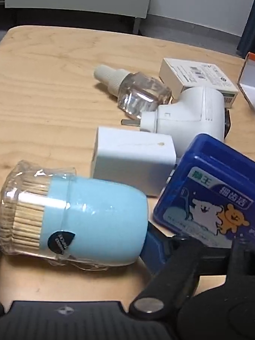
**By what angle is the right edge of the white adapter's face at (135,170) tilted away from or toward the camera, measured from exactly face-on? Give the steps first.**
Normal (right, down, forward): x=0.01, y=0.72, z=-0.70
Result: Away by 2°

